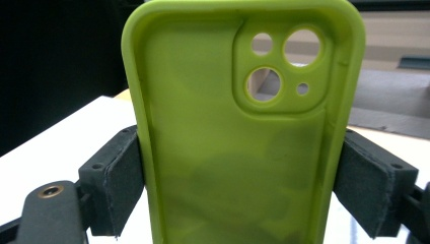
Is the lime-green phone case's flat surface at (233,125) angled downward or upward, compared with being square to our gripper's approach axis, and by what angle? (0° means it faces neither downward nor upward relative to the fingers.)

Down by 2 degrees

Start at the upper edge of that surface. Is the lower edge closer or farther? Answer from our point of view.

Farther

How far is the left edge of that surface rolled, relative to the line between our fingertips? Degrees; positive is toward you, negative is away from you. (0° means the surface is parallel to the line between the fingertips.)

0

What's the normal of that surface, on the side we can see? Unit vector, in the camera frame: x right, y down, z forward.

(0.01, 0.35, -0.94)

